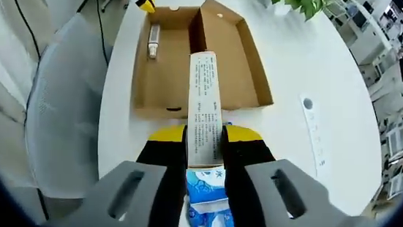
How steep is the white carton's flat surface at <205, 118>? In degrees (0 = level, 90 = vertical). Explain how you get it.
Normal (right, down, forward): (-0.03, -0.34, -0.94)
Up: (0.12, -0.25, -0.96)
Result: 10 degrees
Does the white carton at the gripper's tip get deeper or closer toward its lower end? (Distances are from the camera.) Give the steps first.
Ends: lower <204, 166>; upper <204, 51>
Axis, upper to lower (right, down, forward): (-0.01, 0.94, -0.34)
Result: closer
